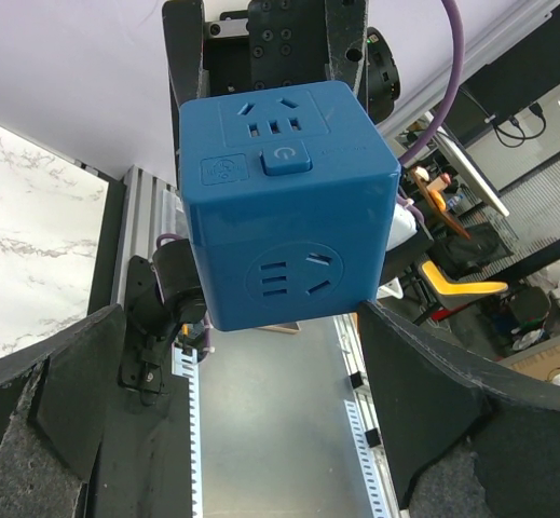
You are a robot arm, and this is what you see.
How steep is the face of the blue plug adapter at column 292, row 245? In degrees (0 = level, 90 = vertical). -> 88°
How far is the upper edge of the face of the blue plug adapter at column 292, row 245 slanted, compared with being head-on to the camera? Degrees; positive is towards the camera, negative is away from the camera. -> 44
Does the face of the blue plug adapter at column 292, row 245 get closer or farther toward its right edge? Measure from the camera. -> farther
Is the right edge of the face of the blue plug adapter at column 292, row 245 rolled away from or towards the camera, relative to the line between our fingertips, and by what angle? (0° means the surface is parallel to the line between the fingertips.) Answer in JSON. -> {"direction": "away", "degrees": 5}
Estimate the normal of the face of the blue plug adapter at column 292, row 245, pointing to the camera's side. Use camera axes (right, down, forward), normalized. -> x=0.14, y=0.71, z=-0.69
